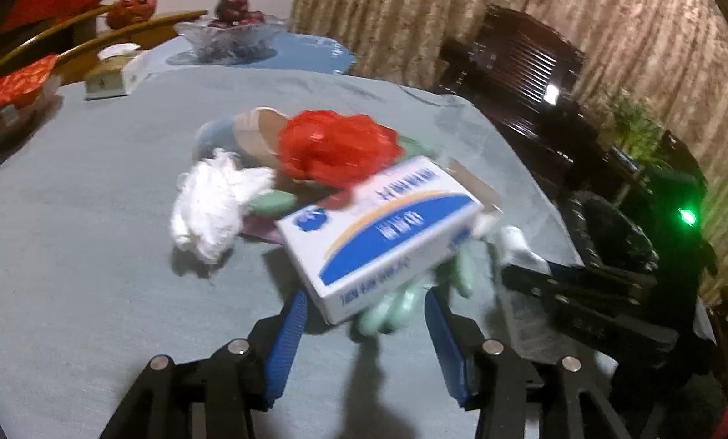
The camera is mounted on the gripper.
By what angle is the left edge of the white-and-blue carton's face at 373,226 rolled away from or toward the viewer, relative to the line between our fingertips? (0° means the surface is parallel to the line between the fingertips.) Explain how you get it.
Normal (right, down, forward): [-0.02, -0.65, -0.76]
Line between the fingertips: [1.00, 0.01, 0.01]
Result: 1 deg away
